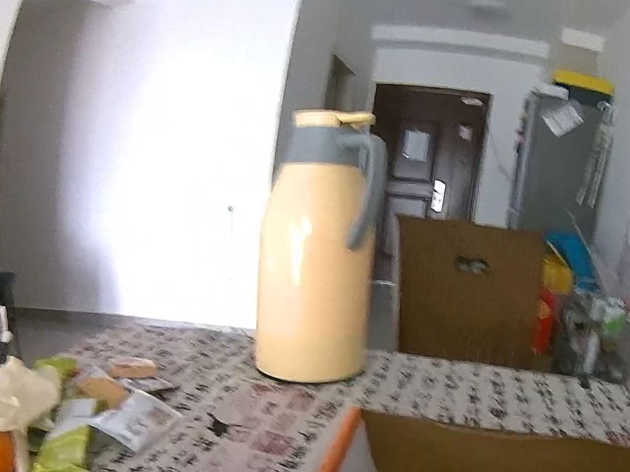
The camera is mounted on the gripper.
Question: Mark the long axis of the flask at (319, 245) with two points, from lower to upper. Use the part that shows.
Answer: (308, 384) and (339, 108)

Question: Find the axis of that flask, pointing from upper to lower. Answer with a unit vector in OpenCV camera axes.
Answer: [-0.09, 1.00, 0.04]

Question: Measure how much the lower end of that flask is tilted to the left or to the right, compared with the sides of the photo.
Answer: 6 degrees left

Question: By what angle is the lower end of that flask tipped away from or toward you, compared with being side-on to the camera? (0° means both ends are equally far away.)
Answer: 4 degrees away

